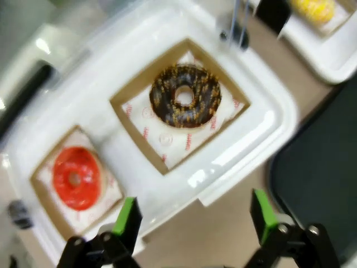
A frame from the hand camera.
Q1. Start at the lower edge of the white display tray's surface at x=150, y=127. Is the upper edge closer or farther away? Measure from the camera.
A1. farther away

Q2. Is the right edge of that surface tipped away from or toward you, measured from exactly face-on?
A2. toward me

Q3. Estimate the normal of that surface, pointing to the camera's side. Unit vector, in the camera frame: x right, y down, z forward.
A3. x=-0.14, y=-0.14, z=-0.98

